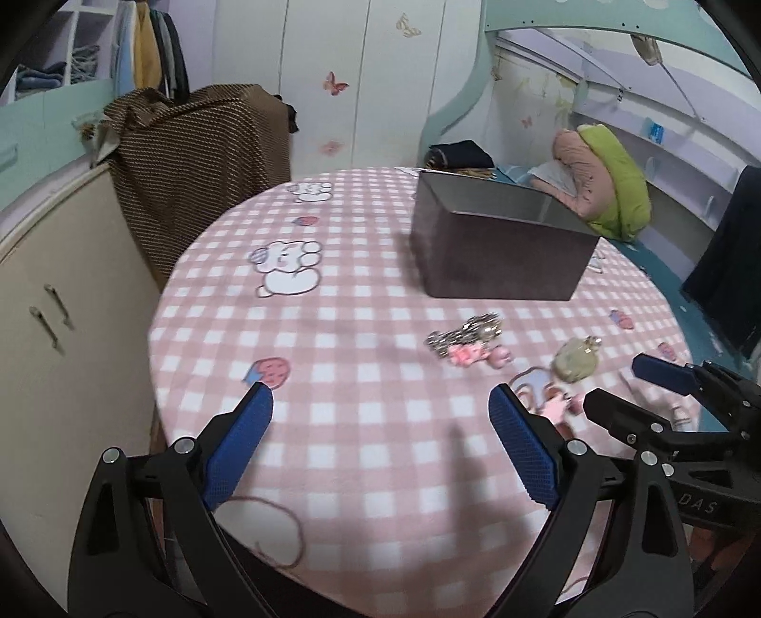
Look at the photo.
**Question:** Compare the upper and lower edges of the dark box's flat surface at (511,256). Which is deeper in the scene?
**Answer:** the lower edge

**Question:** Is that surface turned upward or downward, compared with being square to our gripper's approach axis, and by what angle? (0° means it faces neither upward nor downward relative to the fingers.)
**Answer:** 26° downward

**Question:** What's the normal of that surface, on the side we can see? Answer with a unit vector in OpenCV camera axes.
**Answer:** [0.06, 0.67, -0.74]

